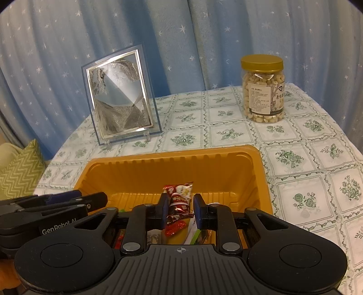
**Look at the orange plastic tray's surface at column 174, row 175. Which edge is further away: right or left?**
the left edge

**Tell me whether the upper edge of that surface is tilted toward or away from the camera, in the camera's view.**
toward

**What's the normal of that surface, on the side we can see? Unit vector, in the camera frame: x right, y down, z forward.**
[-0.18, 0.48, -0.86]

